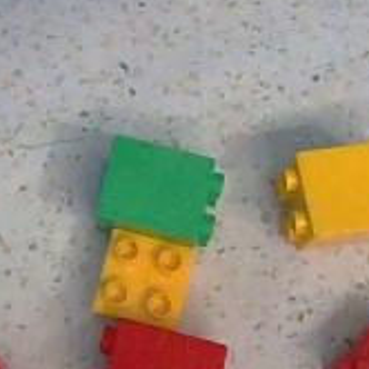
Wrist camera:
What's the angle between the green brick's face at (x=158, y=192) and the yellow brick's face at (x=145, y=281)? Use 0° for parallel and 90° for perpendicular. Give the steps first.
Normal (right, down, forward): [0.06, -0.21, -0.98]
Other normal: [0.07, -0.17, -0.98]
Result: 2 degrees.
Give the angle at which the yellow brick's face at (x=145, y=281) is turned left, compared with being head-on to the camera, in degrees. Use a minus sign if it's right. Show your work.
Normal (right, down, forward): [0.07, -0.17, -0.98]
Result: -2
